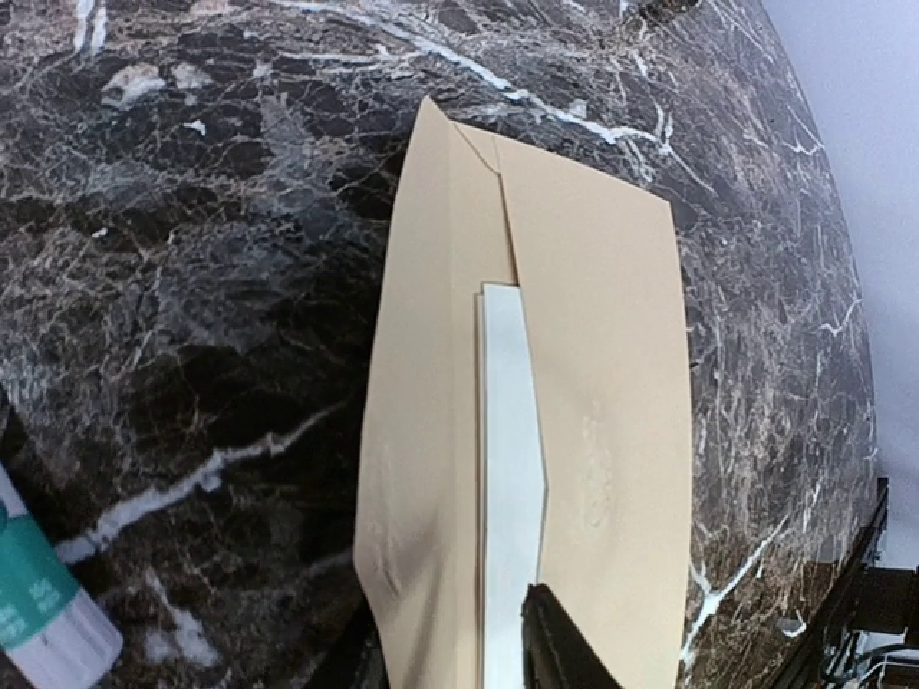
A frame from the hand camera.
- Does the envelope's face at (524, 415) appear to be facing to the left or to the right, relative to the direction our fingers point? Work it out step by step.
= Normal (right, down, forward): (0.53, -0.13, -0.84)
Fingers: (-0.02, -0.40, 0.92)
Result: right
